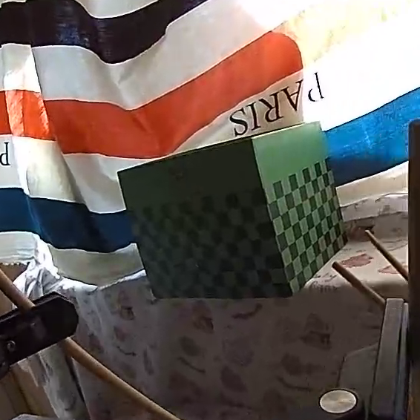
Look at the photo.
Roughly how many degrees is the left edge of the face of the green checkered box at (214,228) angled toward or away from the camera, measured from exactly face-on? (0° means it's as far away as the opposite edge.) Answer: Away from the camera by 39 deg
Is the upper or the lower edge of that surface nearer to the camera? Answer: The upper edge
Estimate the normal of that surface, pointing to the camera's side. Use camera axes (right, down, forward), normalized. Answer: x=-0.60, y=0.29, z=-0.75
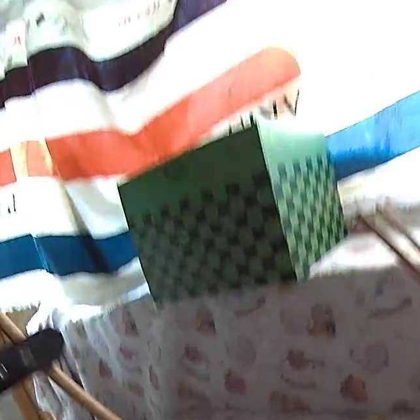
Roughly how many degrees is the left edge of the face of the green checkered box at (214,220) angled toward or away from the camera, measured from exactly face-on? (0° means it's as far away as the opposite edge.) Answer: Away from the camera by 36 deg
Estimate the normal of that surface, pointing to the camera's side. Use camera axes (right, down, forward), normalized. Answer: x=-0.58, y=0.23, z=-0.78
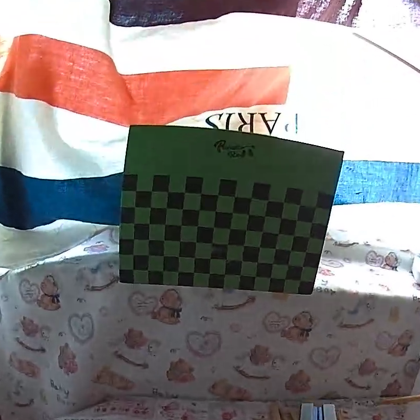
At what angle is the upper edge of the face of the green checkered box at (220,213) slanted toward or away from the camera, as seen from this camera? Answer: Toward the camera by 10 deg
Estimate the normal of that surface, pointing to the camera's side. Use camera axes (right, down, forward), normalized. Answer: x=-0.03, y=0.17, z=-0.98
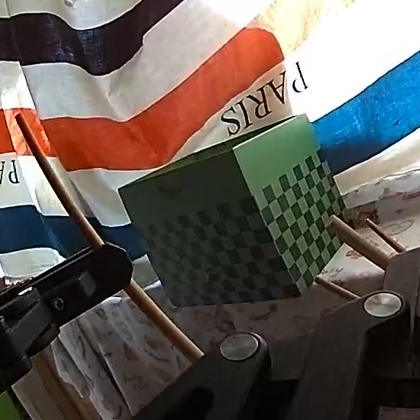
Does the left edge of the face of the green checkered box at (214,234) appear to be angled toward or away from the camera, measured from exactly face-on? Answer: Away from the camera
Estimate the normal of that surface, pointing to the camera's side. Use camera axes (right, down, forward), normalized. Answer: x=-0.60, y=0.40, z=-0.69
